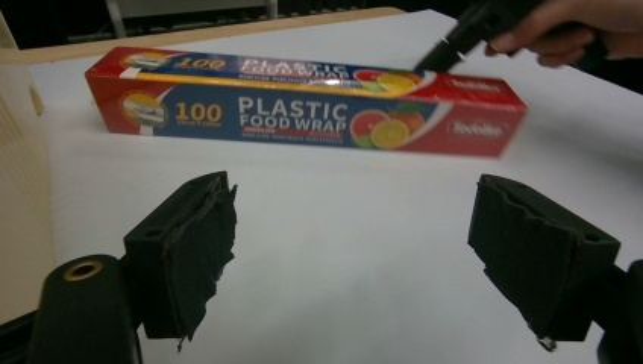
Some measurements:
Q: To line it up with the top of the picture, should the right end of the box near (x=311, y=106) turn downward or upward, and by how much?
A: Turn it 6° up.
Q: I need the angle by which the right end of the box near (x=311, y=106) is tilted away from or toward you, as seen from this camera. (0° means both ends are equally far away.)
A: 0°.
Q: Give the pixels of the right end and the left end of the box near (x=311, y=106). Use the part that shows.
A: (x=521, y=128) and (x=86, y=83)
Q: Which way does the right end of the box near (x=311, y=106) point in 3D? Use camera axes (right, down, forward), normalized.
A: x=0.99, y=0.09, z=0.05
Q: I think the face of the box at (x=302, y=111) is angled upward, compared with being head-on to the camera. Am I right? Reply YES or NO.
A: NO
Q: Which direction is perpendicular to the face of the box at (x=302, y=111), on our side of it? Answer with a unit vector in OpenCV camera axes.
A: x=0.00, y=0.63, z=-0.77
